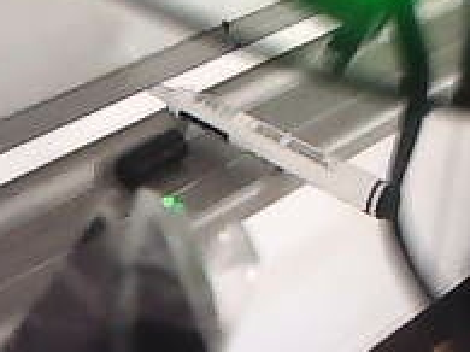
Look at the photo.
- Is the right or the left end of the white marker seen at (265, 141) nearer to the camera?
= Right
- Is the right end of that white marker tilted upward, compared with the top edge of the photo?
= No
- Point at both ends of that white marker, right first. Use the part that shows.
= (383, 201) and (153, 85)
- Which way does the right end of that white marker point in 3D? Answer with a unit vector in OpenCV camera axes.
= [0.80, 0.40, -0.45]
